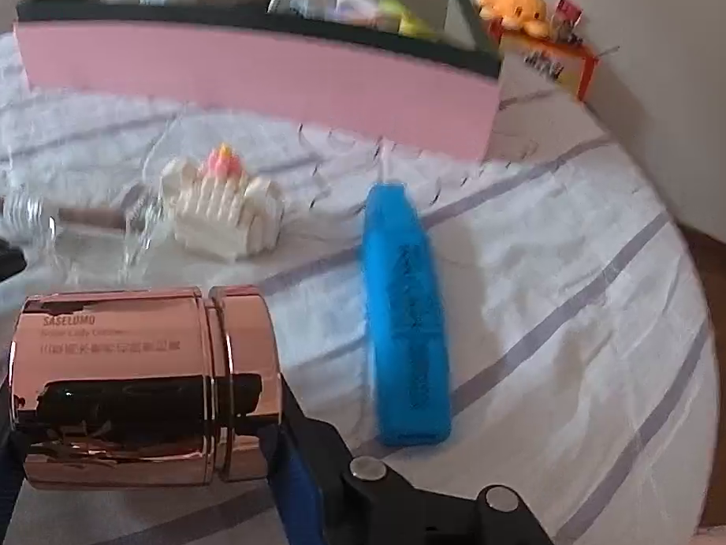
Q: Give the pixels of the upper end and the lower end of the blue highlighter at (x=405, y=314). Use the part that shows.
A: (x=381, y=183) and (x=415, y=446)
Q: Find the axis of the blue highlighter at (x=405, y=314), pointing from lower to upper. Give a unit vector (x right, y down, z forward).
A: x=-0.08, y=-0.75, z=0.66
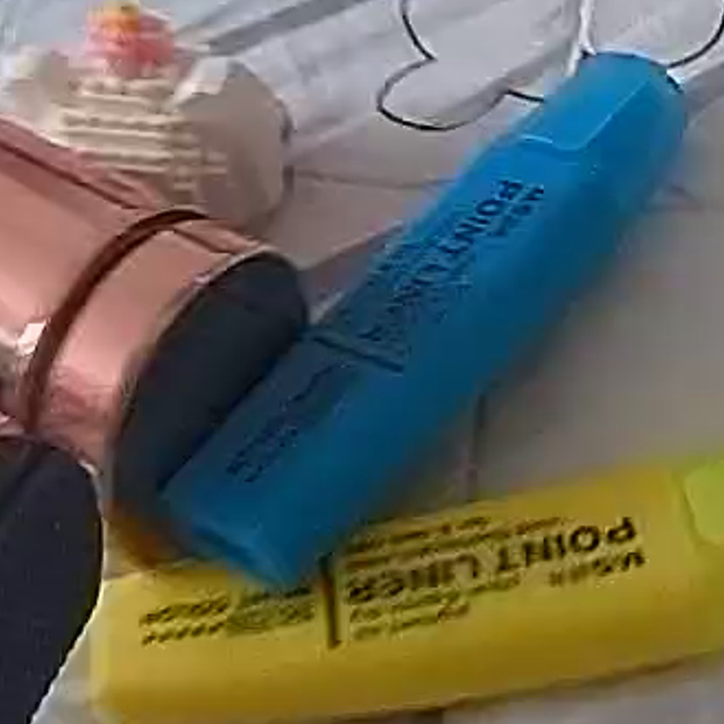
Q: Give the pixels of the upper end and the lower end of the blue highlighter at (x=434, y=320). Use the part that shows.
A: (x=669, y=75) and (x=201, y=563)
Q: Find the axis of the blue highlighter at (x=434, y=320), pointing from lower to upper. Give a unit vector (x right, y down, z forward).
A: x=0.62, y=-0.63, z=0.46
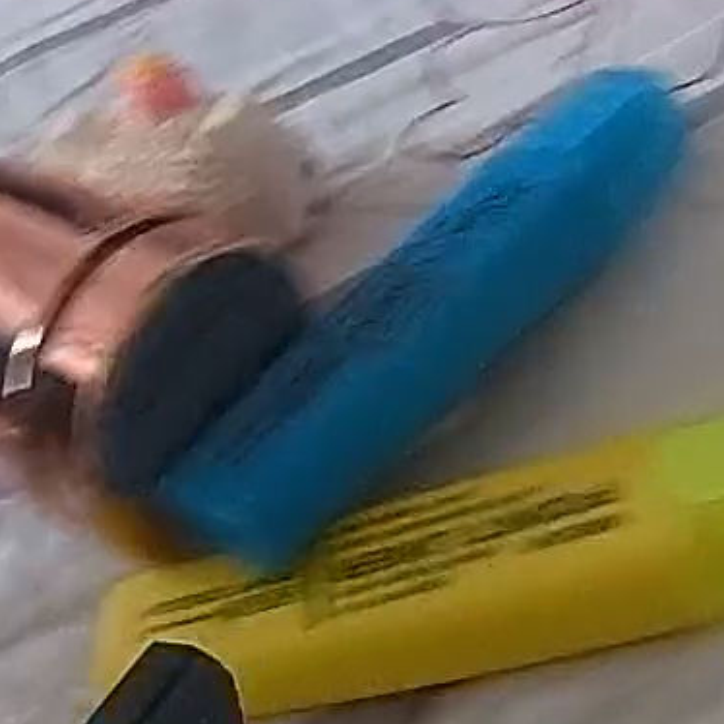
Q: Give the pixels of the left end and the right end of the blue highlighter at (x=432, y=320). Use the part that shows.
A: (x=202, y=556) and (x=670, y=90)
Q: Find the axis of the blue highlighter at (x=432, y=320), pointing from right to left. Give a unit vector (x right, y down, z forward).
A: x=-0.64, y=0.62, z=-0.46
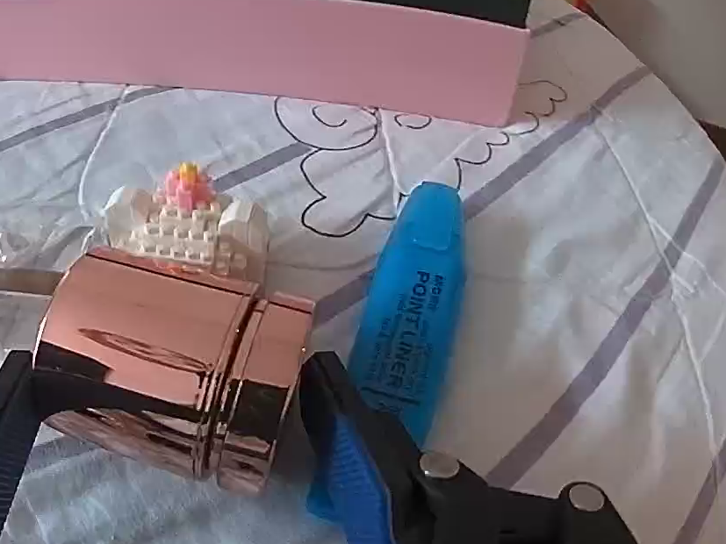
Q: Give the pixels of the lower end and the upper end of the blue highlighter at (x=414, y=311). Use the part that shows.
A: (x=380, y=436) and (x=438, y=183)
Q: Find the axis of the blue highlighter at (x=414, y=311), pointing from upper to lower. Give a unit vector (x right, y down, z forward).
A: x=-0.23, y=0.74, z=-0.64
